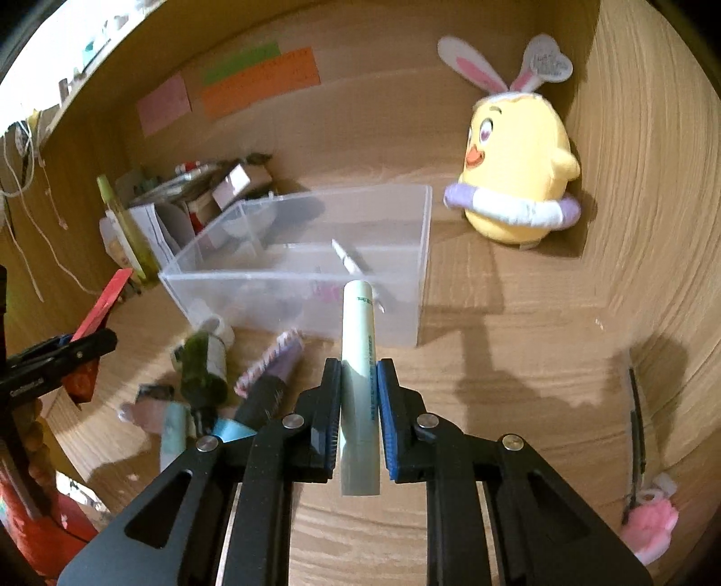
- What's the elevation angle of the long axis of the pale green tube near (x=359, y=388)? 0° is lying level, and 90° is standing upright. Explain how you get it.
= Ends: upper (x=358, y=280); lower (x=360, y=496)
Axis, lower to upper (right, down, forward): x=-0.02, y=-0.77, z=0.64
Up: x=-0.17, y=-0.75, z=-0.64
Result: 10°.
